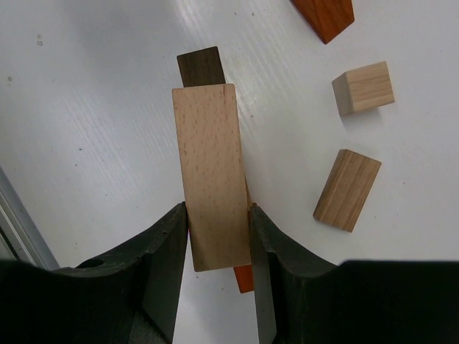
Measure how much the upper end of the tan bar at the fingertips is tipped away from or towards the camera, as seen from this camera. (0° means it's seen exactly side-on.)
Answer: Towards by 5 degrees.
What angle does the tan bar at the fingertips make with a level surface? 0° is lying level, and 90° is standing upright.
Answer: 1 degree.
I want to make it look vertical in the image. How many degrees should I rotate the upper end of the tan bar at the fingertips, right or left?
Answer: Turn it right by 8 degrees.
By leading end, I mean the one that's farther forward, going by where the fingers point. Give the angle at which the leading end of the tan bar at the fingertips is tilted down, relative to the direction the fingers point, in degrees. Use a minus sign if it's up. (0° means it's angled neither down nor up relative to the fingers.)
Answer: -45
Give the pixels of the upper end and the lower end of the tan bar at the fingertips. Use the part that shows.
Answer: (200, 86) and (224, 268)
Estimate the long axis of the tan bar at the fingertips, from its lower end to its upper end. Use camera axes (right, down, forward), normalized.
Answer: (-0.13, -0.99, -0.08)
